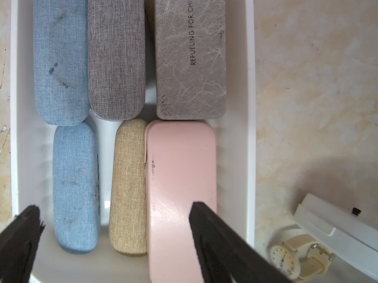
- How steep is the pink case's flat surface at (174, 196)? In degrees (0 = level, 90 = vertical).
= 0°
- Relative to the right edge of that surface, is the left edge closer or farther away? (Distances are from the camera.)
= closer
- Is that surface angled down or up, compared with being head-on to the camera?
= down
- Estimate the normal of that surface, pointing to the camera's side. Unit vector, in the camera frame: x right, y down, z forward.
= (0.30, 0.09, -0.95)
